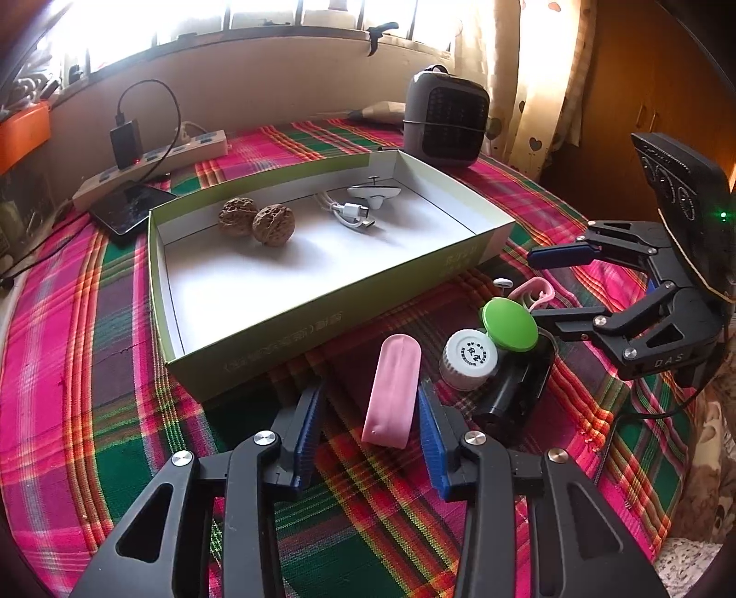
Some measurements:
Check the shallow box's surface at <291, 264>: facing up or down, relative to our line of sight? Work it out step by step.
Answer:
Normal (right, down, forward): x=0.13, y=-0.66, z=-0.74
Result: Up
